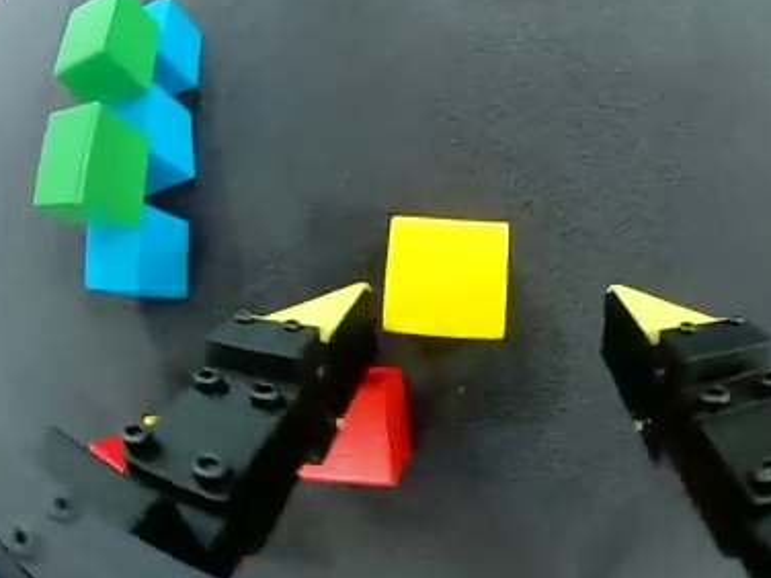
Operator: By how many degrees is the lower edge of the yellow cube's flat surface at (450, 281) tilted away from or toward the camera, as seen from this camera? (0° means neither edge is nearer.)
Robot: 1° toward
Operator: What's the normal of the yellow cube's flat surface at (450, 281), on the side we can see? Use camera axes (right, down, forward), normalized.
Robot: [-0.20, 0.00, -0.98]
